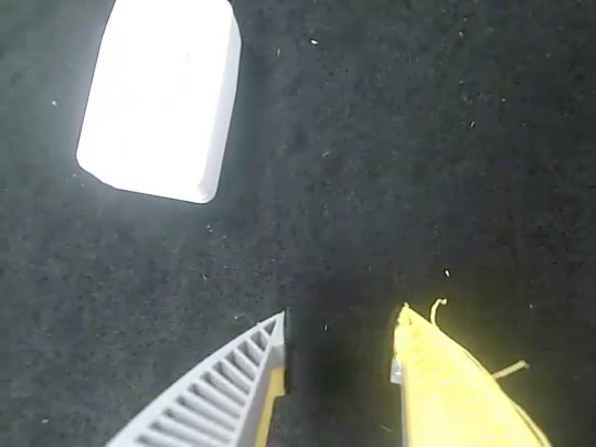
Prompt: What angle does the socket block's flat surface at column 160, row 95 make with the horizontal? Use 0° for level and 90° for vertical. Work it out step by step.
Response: Normal (right, down, forward): x=-0.02, y=-0.15, z=-0.99
Up: x=-0.04, y=-0.11, z=-0.99
Result: 2°.

